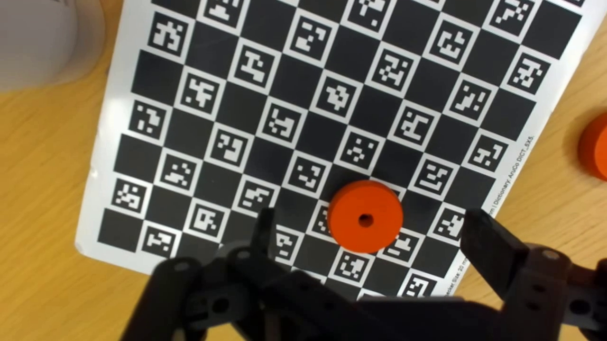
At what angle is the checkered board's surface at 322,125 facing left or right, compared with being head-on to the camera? Right by 4°.
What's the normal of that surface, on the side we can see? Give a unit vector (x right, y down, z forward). [0.01, 0.26, -0.96]
